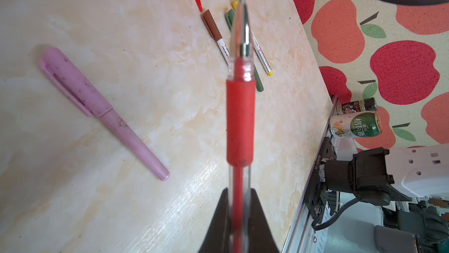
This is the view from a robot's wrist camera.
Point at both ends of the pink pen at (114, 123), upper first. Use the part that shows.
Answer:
(41, 51) and (168, 177)
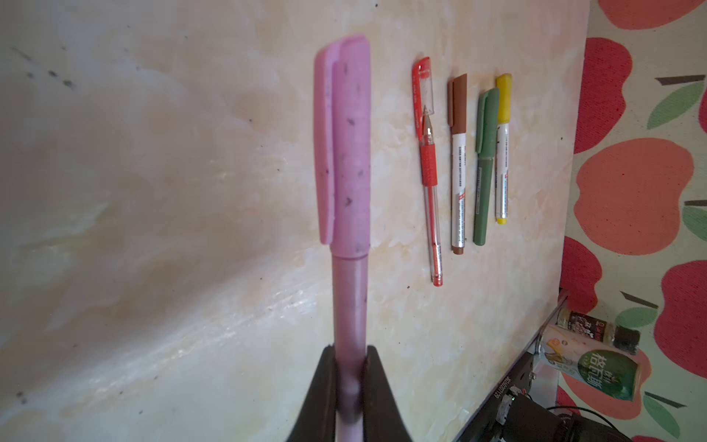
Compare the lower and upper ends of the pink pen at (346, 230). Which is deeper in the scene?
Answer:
Lower.
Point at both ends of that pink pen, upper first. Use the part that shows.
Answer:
(336, 36) and (355, 441)
